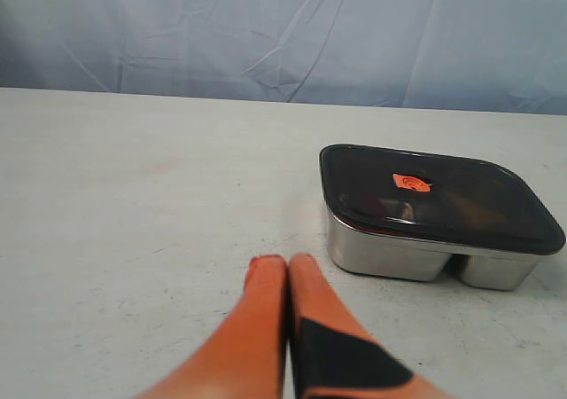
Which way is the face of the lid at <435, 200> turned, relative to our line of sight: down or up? up
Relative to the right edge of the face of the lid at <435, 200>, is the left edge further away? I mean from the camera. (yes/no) no
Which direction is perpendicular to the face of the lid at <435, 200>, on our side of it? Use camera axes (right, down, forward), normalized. [0.12, -0.82, -0.56]
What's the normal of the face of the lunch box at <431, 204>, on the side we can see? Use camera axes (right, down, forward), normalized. [0.12, -0.82, -0.56]
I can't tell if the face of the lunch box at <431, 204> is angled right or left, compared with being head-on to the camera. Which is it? right
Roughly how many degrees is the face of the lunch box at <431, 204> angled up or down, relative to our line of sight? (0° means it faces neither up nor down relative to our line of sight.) up by 58 degrees
